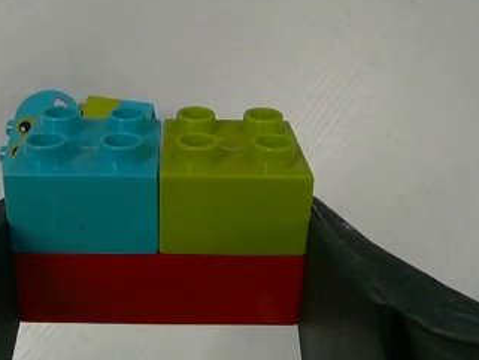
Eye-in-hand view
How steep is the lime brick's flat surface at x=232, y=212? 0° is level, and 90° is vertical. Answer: 41 deg.
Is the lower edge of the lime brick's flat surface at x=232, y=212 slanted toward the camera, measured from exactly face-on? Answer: No.
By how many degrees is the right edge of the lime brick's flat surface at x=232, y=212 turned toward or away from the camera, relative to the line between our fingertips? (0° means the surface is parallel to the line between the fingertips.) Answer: 3 deg away from the camera.
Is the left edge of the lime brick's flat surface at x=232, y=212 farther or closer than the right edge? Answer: Closer.
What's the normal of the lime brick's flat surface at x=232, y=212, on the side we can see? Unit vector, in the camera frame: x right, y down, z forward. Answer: (0.14, 0.44, -0.89)
